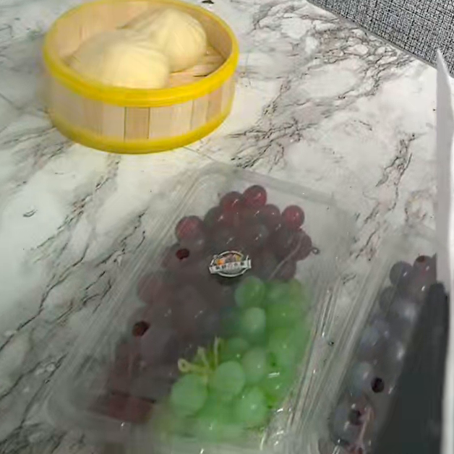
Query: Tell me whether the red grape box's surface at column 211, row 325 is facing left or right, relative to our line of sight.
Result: Right
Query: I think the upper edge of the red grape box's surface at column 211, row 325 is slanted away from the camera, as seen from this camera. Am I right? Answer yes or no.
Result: Yes
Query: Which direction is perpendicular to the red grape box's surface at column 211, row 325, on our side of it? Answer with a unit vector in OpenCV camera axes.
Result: [0.18, -0.56, -0.81]
